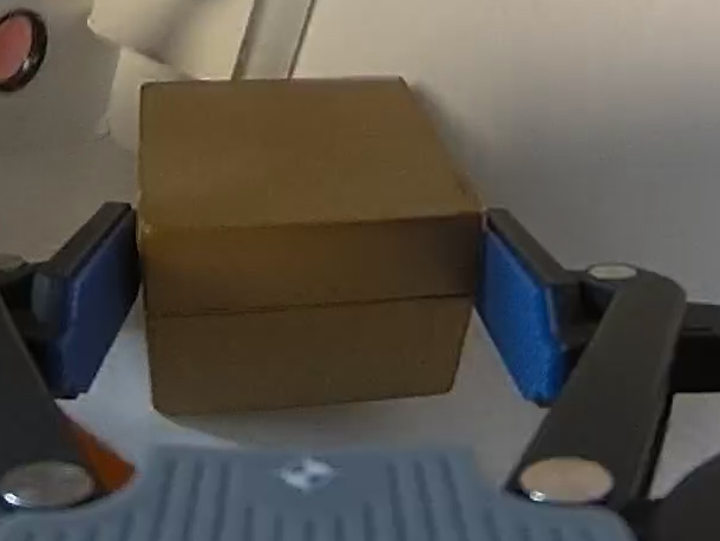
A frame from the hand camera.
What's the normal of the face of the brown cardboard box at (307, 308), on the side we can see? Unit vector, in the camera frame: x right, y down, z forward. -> [0.12, 0.55, -0.83]
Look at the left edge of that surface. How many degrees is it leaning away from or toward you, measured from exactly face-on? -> Toward me by 5 deg
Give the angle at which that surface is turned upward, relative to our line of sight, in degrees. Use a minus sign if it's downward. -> -36
